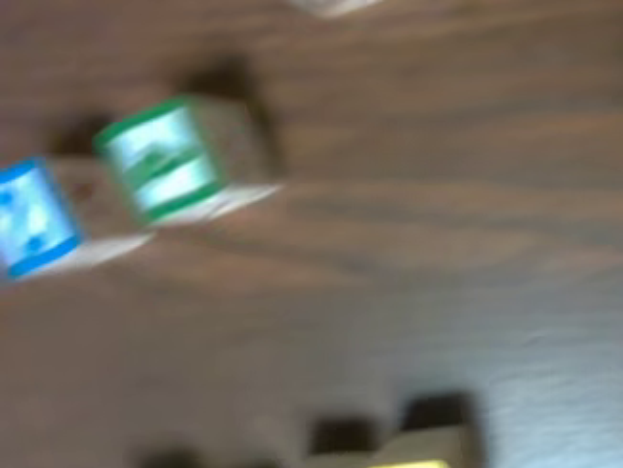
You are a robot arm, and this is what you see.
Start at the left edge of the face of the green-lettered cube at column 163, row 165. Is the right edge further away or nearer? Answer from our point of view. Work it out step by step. Normal (right, down, forward): x=-0.49, y=0.14, z=-0.86
Result: Nearer
